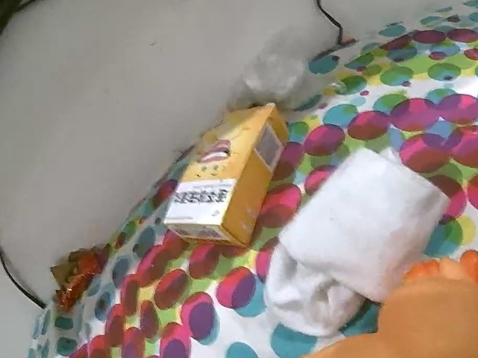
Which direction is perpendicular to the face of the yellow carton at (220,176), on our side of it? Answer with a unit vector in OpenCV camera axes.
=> [-0.49, -0.56, -0.66]
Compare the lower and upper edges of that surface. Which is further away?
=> Upper
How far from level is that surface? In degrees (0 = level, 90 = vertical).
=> 3°
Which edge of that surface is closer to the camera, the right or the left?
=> Right
